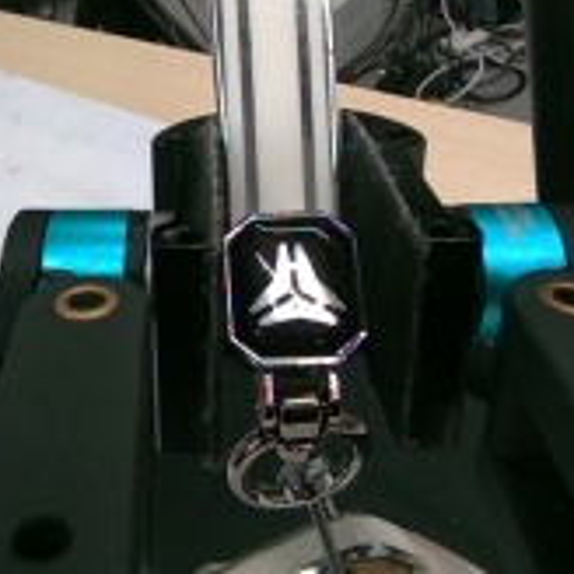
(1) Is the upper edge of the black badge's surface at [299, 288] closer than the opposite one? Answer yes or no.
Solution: No.
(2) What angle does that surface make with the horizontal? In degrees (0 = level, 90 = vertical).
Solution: 32 deg.
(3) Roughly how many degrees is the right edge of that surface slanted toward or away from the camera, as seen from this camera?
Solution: Away from the camera by 8 deg.
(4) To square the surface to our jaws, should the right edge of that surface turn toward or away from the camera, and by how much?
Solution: Turn it toward the camera by 1 deg.
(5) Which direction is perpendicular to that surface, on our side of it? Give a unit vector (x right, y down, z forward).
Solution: x=0.12, y=-0.25, z=-0.96
